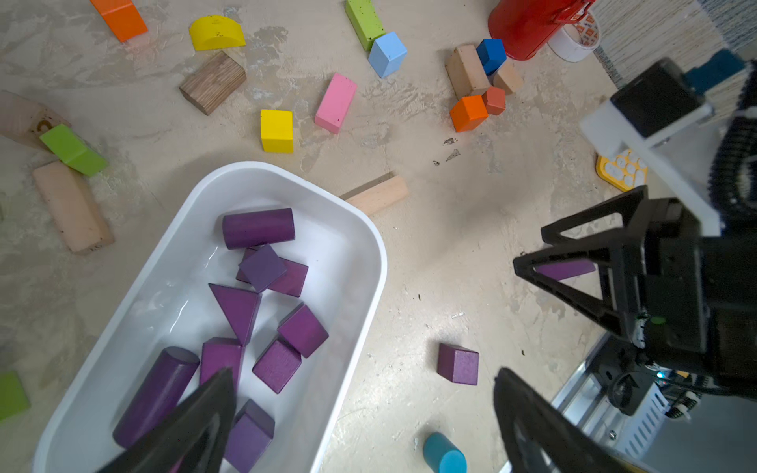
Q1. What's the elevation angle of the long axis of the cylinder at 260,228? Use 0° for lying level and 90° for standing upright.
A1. 0 deg.

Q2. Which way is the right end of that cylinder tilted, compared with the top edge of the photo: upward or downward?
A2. Up.

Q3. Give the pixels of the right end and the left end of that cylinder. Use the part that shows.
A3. 293,223 and 223,234

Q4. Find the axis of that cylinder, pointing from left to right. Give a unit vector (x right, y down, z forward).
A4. (0.94, -0.16, 0.32)

